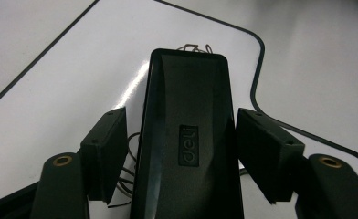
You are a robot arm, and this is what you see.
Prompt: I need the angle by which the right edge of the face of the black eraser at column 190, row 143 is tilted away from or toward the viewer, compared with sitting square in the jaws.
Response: Away from the viewer by 6 degrees

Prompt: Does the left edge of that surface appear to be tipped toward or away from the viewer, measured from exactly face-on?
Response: Toward the viewer

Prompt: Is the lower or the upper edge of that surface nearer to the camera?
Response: The lower edge

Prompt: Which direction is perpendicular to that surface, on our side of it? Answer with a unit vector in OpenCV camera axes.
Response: (0.16, -0.47, -0.87)

